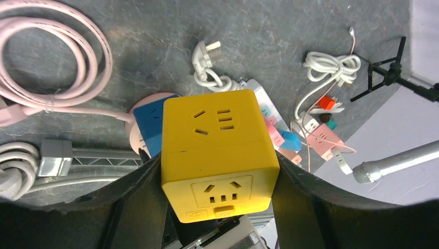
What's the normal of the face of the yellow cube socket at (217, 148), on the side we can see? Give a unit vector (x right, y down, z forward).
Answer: (-0.06, -0.57, -0.82)
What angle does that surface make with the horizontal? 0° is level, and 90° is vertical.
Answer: 82°.
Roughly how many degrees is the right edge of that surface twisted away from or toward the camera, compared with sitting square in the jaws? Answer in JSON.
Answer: {"direction": "toward", "degrees": 3}
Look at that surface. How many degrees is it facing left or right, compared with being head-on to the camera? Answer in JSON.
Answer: {"direction": "left", "degrees": 5}
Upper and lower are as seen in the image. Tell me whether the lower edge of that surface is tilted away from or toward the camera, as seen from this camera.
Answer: Toward.
